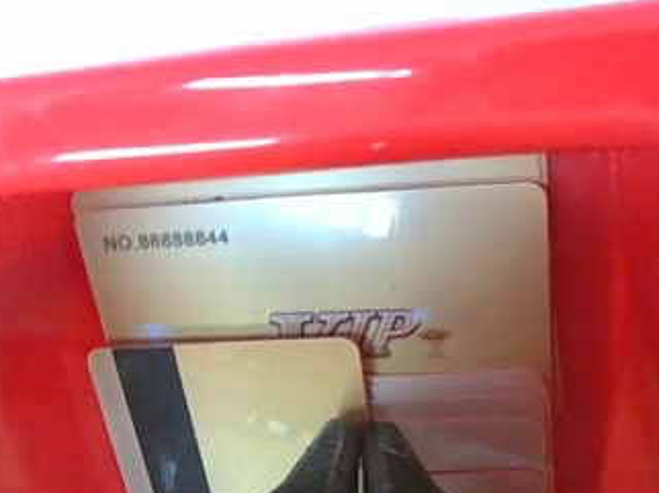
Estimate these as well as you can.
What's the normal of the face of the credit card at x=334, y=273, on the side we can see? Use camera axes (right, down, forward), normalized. (-0.25, 0.30, -0.92)
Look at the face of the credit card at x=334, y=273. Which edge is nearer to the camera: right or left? Right.
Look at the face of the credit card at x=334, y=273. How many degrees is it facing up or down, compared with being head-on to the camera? 20° down.
